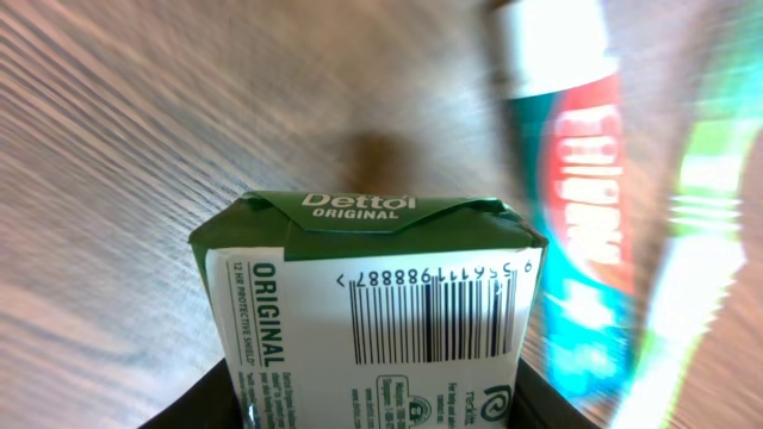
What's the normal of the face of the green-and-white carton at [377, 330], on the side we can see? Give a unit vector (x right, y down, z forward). (0.02, 0.37, -0.93)
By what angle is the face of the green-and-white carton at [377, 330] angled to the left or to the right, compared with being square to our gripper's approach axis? right by 2 degrees
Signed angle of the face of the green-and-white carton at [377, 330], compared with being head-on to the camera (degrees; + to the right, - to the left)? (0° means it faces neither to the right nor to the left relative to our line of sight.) 1
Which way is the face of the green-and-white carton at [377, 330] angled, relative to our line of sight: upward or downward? down
